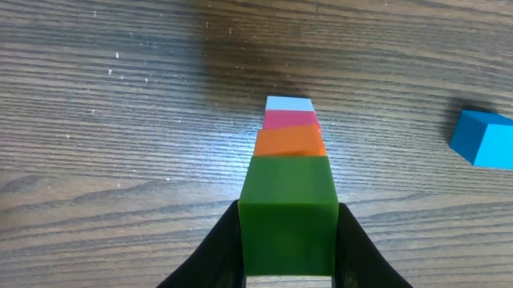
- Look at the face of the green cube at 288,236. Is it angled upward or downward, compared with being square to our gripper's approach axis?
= up
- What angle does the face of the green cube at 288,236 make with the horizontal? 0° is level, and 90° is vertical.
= 6°
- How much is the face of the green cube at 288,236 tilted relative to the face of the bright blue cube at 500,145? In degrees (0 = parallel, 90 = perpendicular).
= 5°
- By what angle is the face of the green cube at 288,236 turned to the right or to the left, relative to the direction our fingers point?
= 5° right
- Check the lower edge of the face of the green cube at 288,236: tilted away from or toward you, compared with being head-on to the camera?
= away
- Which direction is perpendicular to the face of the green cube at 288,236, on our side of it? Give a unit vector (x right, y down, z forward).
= x=-0.10, y=0.28, z=-0.96
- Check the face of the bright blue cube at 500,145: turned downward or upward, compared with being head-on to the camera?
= down
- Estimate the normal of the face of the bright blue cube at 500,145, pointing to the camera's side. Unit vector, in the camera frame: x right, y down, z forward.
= x=-0.12, y=0.36, z=-0.93
